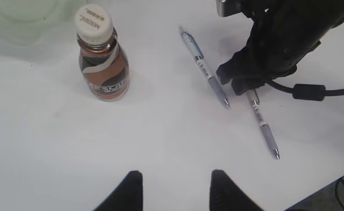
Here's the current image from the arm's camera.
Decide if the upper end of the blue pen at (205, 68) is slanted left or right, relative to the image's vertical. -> Left.
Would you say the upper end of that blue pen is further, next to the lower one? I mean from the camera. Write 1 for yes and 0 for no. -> 1
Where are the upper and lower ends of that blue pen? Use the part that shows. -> (180, 26) and (229, 108)
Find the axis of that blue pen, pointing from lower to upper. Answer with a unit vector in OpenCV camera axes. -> [-0.48, -0.86, 0.19]
